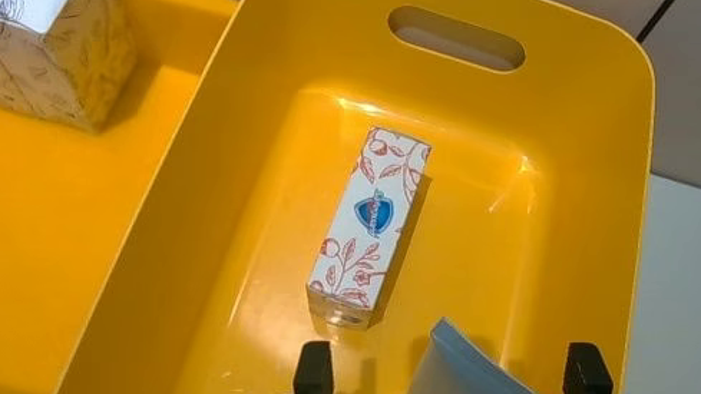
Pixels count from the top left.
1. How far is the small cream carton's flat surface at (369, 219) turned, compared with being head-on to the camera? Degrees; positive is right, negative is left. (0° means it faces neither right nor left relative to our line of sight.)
2
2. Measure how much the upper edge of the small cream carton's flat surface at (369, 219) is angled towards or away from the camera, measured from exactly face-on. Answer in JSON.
{"direction": "away", "degrees": 21}
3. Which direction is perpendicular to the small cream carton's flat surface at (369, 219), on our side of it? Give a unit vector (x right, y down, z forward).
(0.00, -0.39, -0.92)
